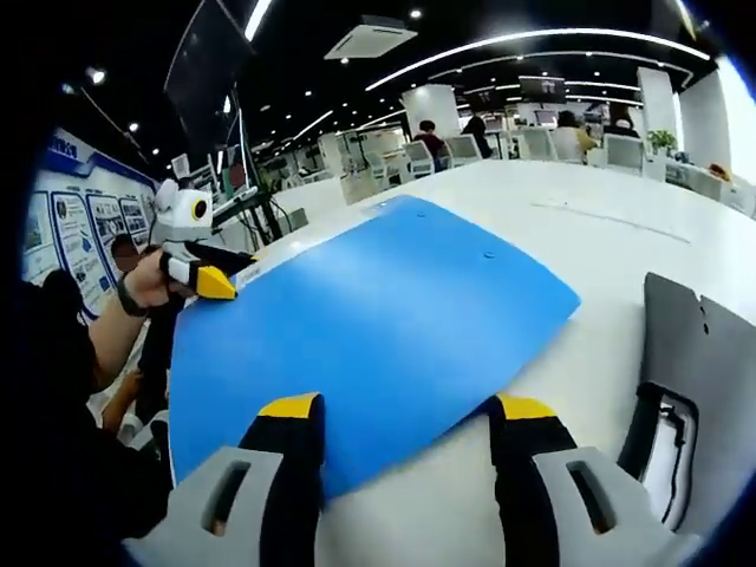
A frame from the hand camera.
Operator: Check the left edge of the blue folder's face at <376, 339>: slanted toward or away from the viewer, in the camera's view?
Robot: Away
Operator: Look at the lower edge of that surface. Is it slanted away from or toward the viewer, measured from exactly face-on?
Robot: Toward
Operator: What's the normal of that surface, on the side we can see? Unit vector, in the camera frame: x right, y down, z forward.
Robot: (-0.22, -0.75, -0.62)
